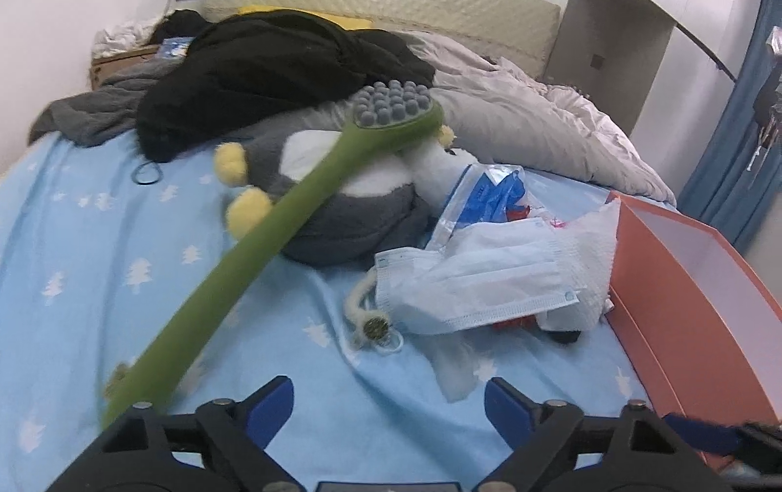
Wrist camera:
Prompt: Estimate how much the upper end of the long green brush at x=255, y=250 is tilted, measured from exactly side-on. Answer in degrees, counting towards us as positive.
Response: -30

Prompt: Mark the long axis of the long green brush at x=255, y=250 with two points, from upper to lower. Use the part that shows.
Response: x=425, y=87 and x=116, y=437

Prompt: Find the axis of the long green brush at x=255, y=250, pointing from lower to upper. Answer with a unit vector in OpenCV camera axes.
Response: (0.49, -0.68, 0.55)

